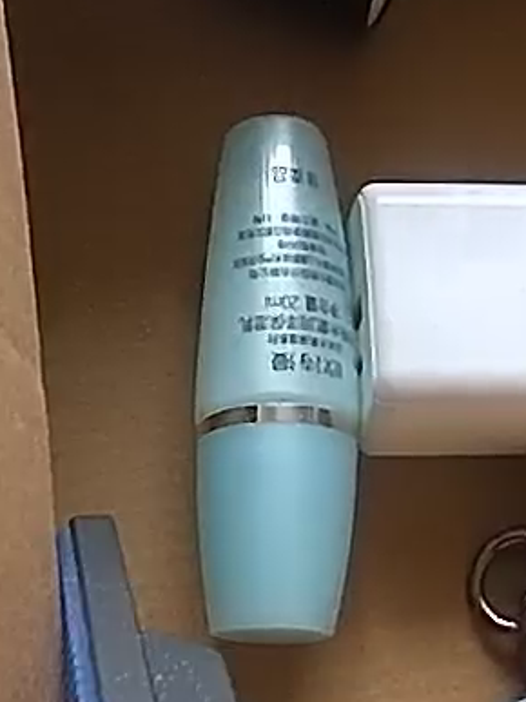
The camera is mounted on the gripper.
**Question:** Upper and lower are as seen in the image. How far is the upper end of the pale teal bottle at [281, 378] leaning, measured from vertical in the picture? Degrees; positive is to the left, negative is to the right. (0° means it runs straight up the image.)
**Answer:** 0

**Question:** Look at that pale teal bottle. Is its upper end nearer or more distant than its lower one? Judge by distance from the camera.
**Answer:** more distant

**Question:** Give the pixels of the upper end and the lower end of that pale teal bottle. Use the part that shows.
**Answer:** [274, 115] and [278, 641]

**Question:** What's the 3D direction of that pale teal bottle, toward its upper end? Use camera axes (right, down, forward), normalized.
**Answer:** x=-0.01, y=-0.94, z=0.35

